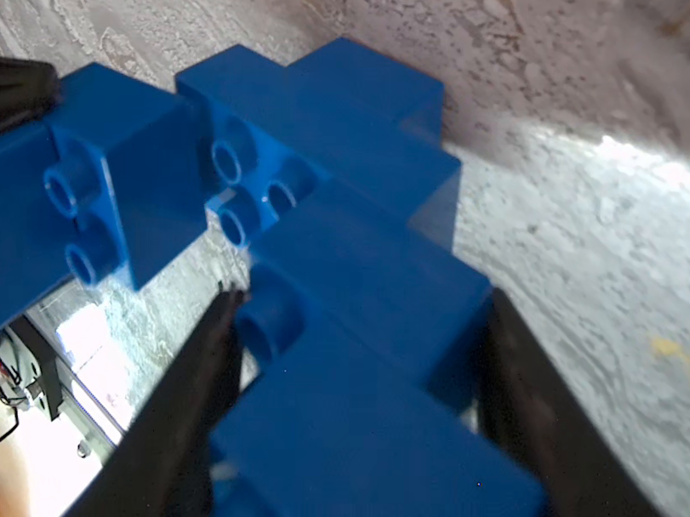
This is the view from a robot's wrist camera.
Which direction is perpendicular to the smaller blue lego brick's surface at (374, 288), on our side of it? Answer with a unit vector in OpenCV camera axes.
x=0.05, y=-0.62, z=-0.78
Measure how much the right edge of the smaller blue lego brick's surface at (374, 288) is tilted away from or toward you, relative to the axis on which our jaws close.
Away by 3°
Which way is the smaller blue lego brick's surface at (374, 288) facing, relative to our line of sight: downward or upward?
Up
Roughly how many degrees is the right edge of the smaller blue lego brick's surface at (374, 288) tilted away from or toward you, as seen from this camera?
Away by 5°
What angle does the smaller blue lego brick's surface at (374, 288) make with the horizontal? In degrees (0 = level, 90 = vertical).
87°
